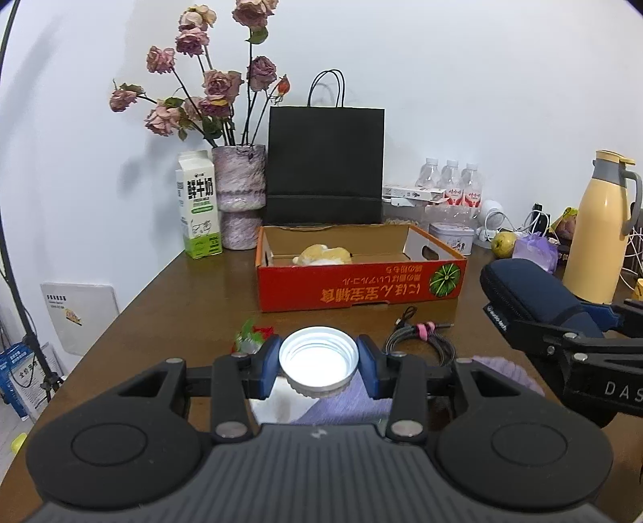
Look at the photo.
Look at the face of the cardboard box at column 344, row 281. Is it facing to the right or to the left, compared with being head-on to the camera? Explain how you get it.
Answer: Normal (right, down, forward): [0.16, 0.40, -0.90]
Result: Right.
